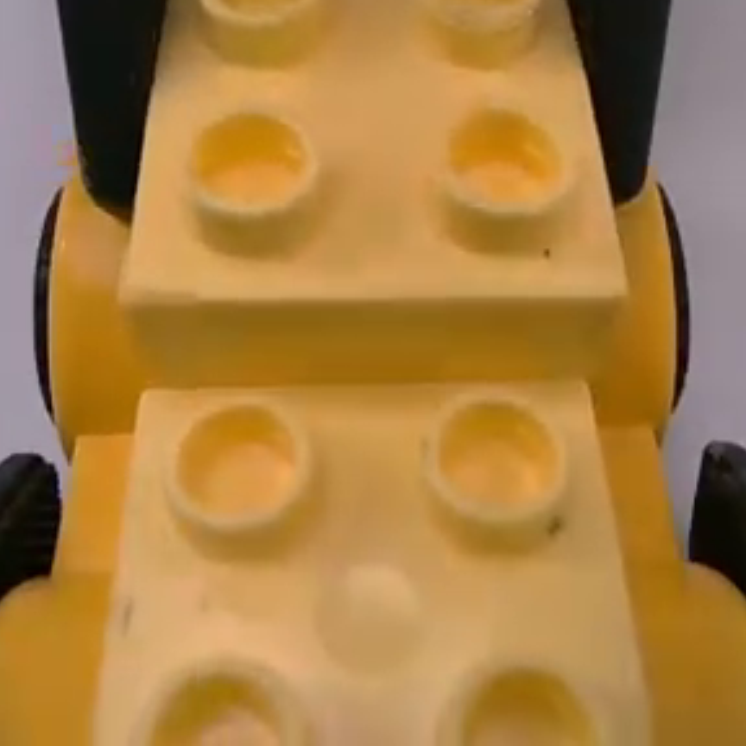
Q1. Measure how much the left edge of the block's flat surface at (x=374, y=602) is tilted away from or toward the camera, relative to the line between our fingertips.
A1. away by 1°

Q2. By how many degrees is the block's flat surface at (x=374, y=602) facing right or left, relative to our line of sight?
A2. left by 2°

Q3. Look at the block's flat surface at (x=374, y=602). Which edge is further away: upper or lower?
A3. upper

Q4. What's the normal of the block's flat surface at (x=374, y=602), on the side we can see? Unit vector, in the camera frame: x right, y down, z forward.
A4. [-0.03, -0.50, -0.87]

